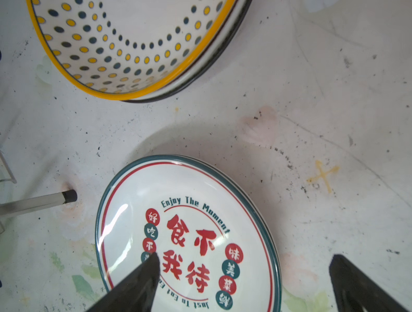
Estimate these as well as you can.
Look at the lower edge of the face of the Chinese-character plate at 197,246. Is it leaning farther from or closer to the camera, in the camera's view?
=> Farther
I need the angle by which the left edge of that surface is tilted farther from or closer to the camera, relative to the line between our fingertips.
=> Farther by 18 degrees
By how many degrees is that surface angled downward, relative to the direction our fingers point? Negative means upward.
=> -19
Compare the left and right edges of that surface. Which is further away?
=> Left
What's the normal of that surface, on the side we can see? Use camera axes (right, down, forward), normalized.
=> [-0.50, 0.08, -0.86]
